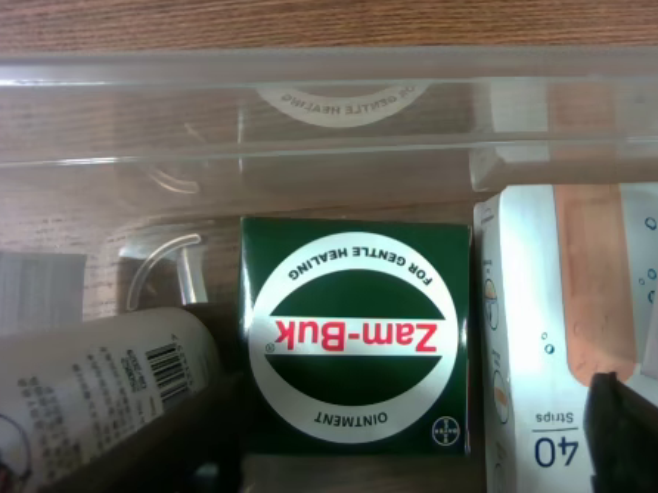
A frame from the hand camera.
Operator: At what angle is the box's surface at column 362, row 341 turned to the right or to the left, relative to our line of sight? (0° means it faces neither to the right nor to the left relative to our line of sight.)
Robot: To the left by 1°.
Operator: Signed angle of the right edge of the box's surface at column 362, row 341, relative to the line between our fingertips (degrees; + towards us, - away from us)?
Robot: -6
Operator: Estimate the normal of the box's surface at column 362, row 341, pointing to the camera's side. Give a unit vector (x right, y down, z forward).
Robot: (-0.08, -0.08, -0.99)
